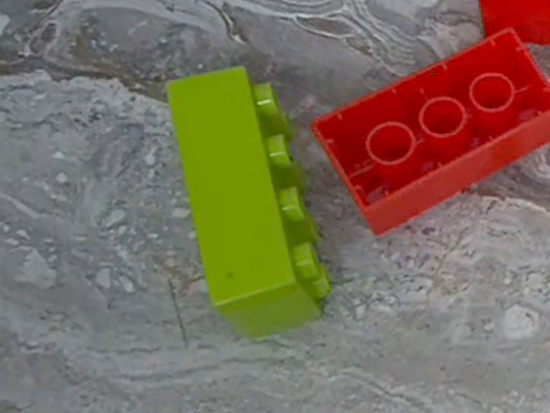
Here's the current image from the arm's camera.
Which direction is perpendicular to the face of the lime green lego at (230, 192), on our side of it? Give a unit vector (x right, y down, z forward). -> (-0.26, -0.37, -0.89)
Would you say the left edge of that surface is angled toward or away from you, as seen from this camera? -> Away.
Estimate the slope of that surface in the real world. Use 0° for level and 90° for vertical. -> 1 degree.
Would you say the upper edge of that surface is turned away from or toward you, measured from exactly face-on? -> Away.
